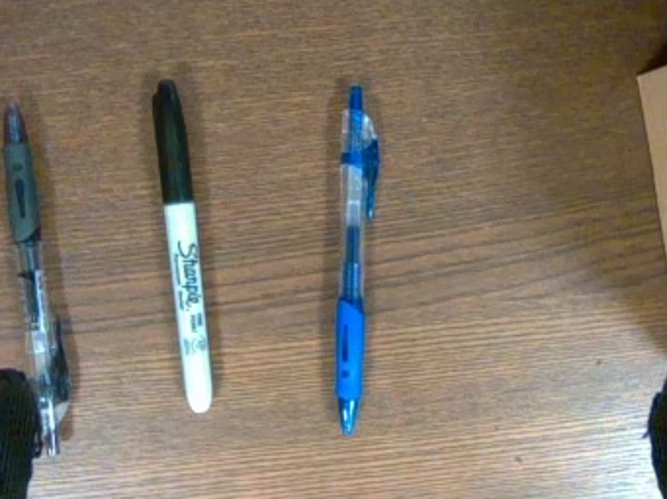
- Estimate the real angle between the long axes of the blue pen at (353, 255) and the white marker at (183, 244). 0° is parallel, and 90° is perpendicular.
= 9 degrees.
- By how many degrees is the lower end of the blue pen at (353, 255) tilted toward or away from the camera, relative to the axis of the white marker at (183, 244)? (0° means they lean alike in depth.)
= 3 degrees toward the camera.
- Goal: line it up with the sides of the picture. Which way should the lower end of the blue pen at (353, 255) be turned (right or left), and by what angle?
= Turn it 3 degrees right.
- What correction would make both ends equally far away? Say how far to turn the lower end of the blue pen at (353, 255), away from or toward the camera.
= Turn it 3 degrees toward the camera.
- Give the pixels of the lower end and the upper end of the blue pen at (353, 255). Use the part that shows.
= (345, 433) and (361, 87)
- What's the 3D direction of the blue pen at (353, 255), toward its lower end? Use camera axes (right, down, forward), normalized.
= (-0.05, 1.00, 0.05)
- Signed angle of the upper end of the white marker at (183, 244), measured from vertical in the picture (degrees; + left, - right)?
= 6
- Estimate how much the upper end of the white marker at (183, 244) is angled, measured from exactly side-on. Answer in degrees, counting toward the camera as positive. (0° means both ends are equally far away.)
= 3
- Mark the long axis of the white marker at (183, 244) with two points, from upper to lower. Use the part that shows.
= (166, 81) and (202, 412)
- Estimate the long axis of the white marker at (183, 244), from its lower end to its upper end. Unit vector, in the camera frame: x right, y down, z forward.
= (-0.11, -0.99, -0.09)
